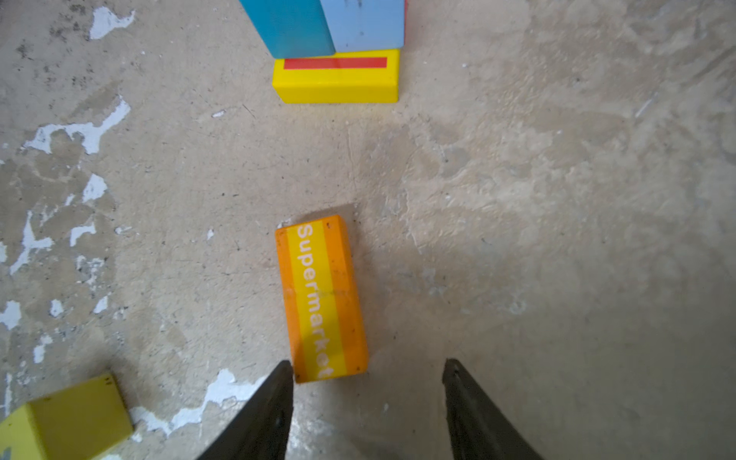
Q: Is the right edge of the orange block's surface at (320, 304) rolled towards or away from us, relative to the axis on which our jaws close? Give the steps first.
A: Normal (right, down, forward): x=-0.13, y=-0.14, z=-0.98
Line between the fingertips: x=1.00, y=0.00, z=0.01
Result: towards
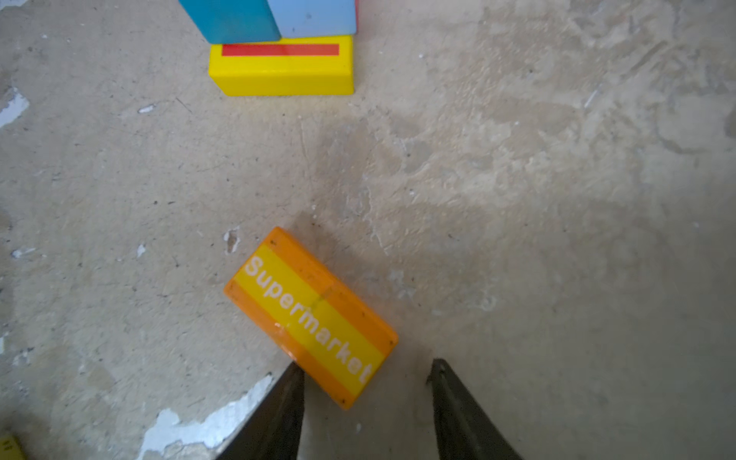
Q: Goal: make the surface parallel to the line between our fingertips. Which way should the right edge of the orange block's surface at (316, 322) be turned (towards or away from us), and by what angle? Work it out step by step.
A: Normal (right, down, forward): x=0.04, y=-0.17, z=-0.98
Line between the fingertips: x=1.00, y=0.00, z=0.01
Result: turn it 1° towards us
